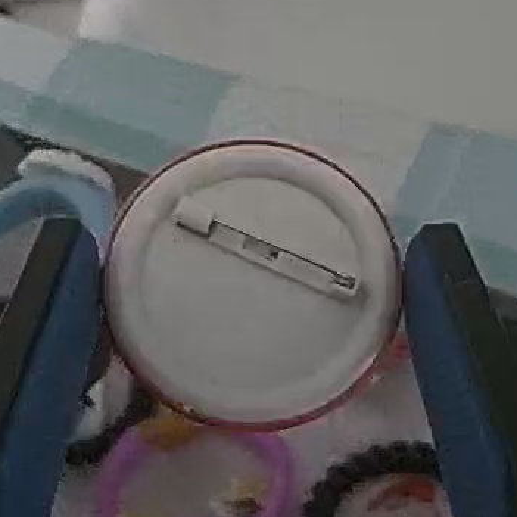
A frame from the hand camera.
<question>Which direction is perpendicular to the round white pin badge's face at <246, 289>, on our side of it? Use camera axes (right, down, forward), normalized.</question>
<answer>(0.03, -0.18, -0.98)</answer>
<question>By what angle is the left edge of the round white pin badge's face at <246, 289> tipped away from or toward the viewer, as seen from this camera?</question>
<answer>1° toward the viewer</answer>
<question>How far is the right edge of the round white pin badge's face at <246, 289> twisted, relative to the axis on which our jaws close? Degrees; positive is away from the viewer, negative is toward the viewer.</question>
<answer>1</answer>
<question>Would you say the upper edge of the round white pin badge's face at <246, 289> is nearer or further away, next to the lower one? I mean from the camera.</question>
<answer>further away</answer>
